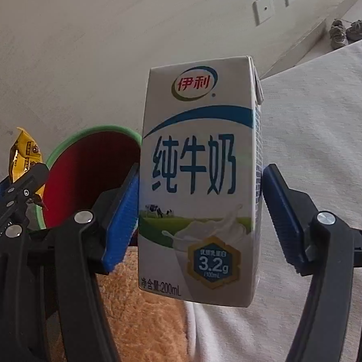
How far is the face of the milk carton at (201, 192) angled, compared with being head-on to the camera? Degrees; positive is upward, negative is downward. 1
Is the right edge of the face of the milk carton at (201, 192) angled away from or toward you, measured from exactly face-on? Toward me
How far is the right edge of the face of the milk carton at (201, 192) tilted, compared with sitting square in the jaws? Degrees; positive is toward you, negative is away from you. 17
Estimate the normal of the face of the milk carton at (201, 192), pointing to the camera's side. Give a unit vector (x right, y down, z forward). (-0.37, -0.06, -0.93)
